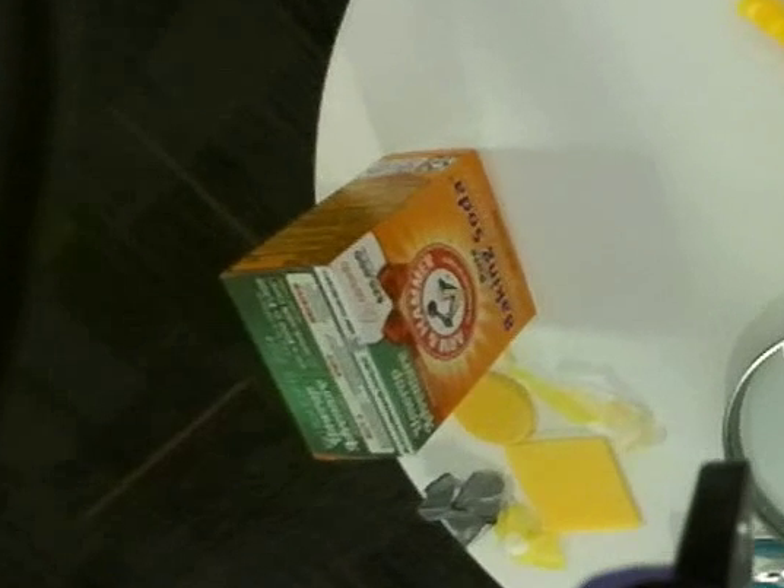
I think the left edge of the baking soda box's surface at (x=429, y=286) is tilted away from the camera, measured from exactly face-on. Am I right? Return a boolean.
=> False
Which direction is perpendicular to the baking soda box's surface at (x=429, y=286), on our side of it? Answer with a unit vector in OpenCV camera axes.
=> [0.80, -0.07, -0.60]
